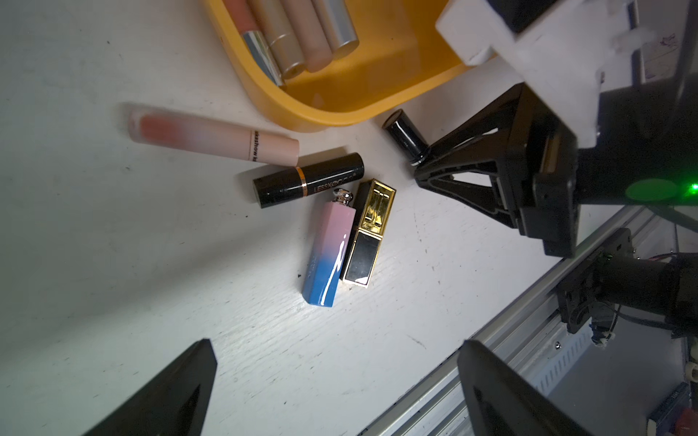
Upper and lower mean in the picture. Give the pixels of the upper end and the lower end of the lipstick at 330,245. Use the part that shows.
344,189 and 316,305

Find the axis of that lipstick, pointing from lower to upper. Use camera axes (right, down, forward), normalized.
x=0.24, y=-0.97, z=0.08

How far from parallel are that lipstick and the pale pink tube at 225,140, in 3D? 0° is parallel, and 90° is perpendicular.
81°

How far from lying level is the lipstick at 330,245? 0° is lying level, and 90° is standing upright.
1°

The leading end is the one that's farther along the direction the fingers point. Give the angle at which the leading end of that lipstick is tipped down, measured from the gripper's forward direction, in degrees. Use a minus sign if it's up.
-58

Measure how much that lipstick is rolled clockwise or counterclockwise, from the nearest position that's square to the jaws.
clockwise by 17°

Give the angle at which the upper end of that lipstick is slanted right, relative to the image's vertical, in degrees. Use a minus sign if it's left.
13

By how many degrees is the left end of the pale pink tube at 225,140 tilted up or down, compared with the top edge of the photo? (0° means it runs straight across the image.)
up by 11°

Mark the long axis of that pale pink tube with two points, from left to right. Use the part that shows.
128,121 and 298,154

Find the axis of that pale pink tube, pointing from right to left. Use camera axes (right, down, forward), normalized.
x=-0.93, y=-0.10, z=-0.36

